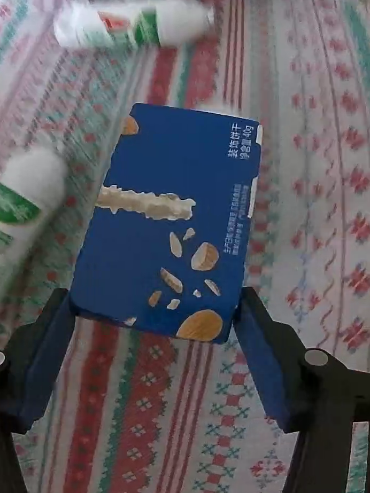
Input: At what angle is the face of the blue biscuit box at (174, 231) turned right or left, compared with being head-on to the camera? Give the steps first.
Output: Normal (right, down, forward): [-0.01, -0.24, -0.97]
Result: 2 degrees left
